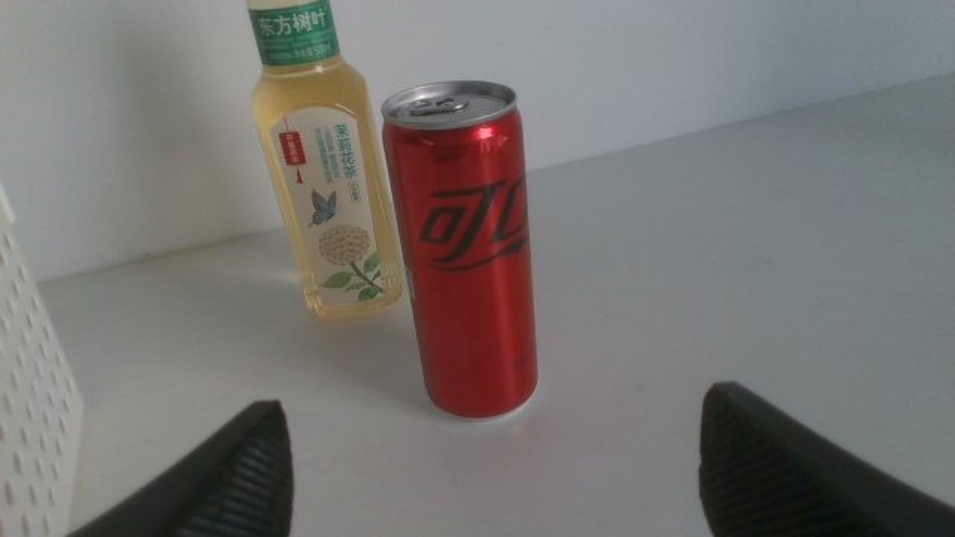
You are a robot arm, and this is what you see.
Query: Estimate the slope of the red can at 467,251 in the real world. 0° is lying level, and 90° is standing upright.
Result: 86 deg
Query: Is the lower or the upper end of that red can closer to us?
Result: upper
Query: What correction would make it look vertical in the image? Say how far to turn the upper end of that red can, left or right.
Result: turn it right by 6 deg
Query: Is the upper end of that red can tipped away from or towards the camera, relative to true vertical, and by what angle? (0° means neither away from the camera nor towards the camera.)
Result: towards by 4 deg
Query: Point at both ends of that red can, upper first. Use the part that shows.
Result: 449,81 and 486,418
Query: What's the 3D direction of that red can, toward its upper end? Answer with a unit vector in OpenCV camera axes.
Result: x=-0.08, y=-0.82, z=-0.56
